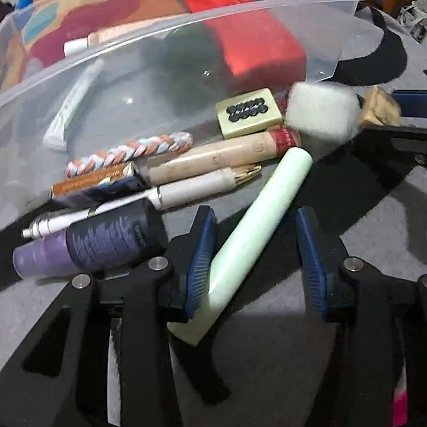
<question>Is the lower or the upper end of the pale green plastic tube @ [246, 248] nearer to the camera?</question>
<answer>lower</answer>
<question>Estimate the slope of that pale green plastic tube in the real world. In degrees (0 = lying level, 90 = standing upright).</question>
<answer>0 degrees</answer>
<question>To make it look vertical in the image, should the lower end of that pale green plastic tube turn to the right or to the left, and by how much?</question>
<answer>turn it 31 degrees right</answer>
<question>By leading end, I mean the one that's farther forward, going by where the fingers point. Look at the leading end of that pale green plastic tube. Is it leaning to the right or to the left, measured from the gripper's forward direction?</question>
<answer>right</answer>
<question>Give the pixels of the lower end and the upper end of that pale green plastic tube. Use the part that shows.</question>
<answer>[186, 342] and [302, 149]</answer>
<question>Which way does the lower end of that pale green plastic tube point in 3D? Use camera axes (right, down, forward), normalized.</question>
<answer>[-0.54, 0.79, -0.27]</answer>
